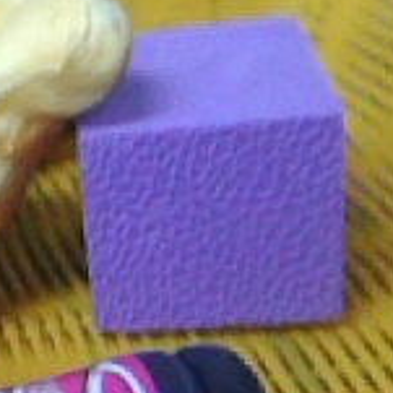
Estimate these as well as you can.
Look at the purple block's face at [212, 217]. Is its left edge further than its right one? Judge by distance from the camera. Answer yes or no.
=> No
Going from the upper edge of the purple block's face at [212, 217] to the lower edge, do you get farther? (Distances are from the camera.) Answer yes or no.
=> Yes
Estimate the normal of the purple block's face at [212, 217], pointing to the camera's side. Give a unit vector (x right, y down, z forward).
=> [0.12, 0.48, -0.87]
